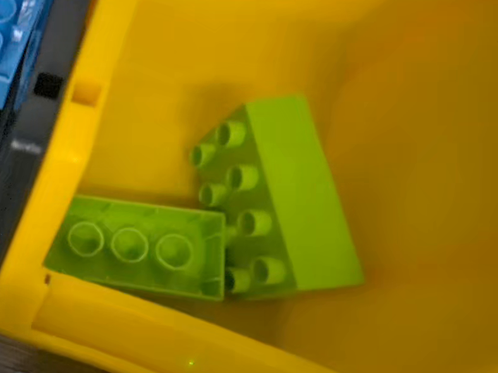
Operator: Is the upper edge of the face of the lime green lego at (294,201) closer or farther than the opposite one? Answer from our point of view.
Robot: Farther.
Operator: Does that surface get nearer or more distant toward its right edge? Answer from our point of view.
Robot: More distant.
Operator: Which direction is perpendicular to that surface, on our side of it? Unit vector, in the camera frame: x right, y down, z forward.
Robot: [0.53, -0.34, -0.78]
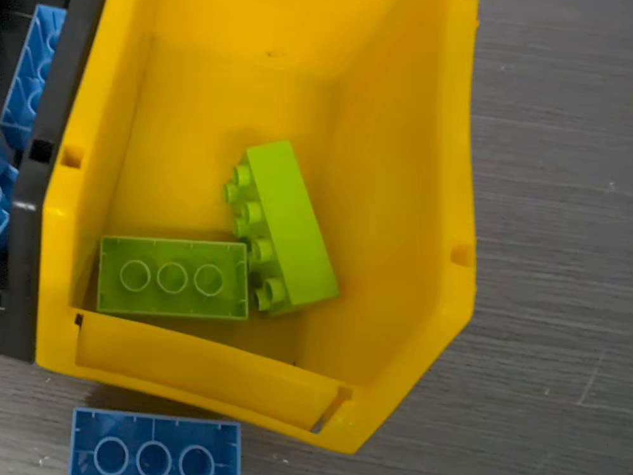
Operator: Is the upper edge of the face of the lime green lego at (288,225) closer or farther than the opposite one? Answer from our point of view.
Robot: Farther.
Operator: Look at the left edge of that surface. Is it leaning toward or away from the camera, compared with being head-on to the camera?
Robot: Toward.
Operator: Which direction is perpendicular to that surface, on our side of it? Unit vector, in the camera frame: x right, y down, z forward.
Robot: [0.41, -0.33, -0.85]
